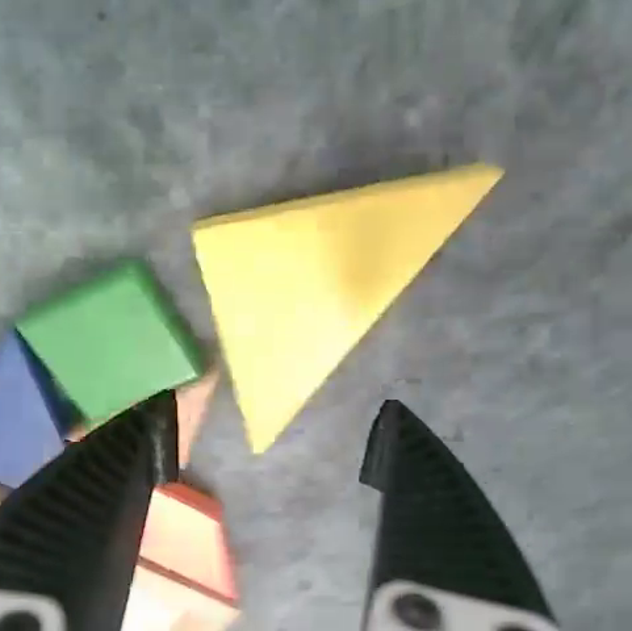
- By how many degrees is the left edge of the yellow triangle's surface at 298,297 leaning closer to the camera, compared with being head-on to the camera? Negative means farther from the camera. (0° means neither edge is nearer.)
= -9
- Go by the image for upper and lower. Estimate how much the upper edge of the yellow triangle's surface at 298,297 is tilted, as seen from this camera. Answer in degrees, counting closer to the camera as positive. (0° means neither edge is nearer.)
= 22
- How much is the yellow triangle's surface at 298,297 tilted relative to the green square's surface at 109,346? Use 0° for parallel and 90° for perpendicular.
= 17°
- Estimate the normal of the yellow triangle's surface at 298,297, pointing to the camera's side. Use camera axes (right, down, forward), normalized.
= (-0.11, 0.39, -0.91)
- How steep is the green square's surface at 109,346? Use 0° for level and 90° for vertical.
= 5°
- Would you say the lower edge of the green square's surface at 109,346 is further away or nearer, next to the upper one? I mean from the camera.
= further away
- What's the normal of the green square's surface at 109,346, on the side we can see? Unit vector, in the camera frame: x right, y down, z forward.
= (0.18, 0.40, -0.90)
